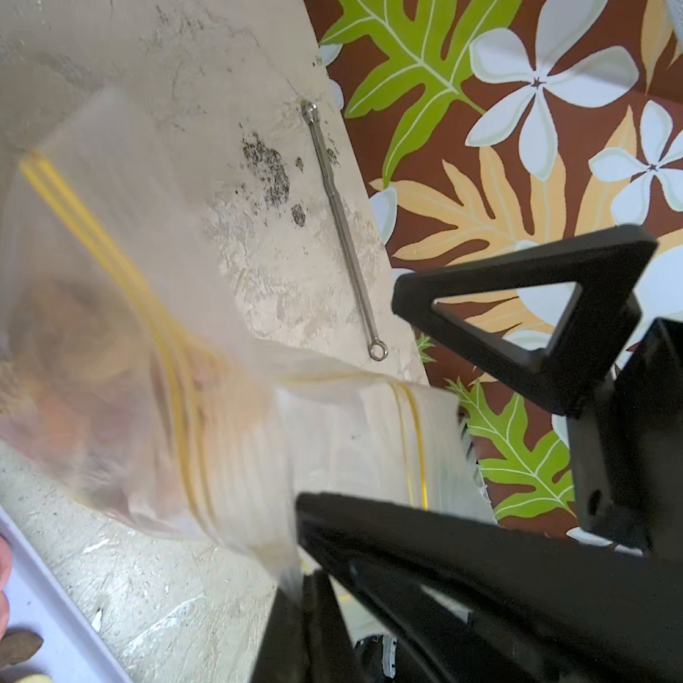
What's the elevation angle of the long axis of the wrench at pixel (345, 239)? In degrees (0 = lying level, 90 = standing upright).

1°.

